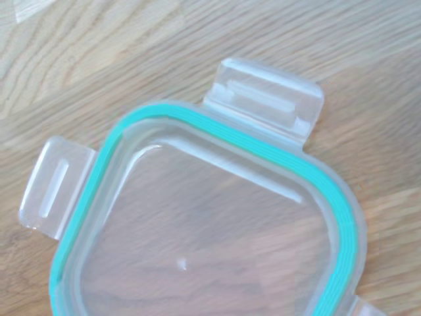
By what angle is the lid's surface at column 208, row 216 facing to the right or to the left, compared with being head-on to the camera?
left by 24°
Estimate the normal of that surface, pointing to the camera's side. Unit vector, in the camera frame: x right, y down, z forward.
[-0.39, -0.08, -0.92]
